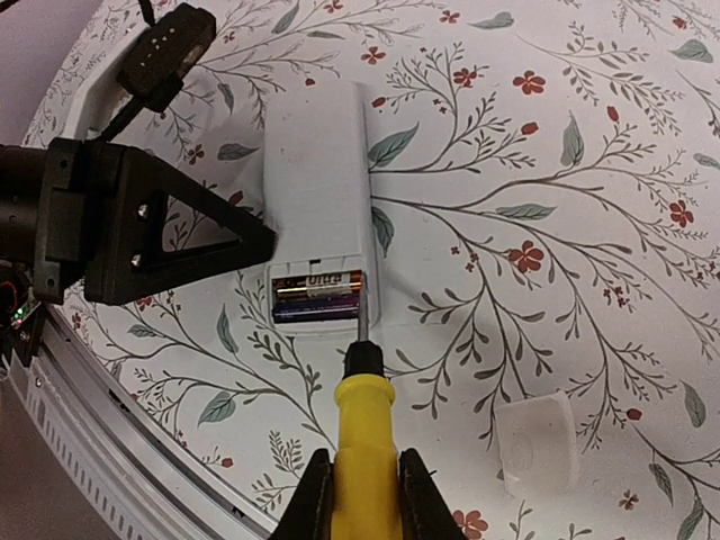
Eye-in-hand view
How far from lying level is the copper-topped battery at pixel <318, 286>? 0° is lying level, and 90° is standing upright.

2°.

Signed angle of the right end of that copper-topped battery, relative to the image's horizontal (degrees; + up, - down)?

6

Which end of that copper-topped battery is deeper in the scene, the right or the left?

Left.

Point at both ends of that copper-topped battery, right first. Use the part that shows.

<362, 281> and <274, 291>

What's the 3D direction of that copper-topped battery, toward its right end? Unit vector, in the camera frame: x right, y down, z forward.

[0.96, -0.12, -0.24]

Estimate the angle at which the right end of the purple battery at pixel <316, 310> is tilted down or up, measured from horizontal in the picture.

Up by 5°.

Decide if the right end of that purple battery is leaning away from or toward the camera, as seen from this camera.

Toward.

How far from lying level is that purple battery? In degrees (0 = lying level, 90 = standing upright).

3°.

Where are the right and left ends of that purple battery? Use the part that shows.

<360, 306> and <272, 314>

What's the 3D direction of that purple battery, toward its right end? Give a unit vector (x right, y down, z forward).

[0.96, -0.12, -0.23]

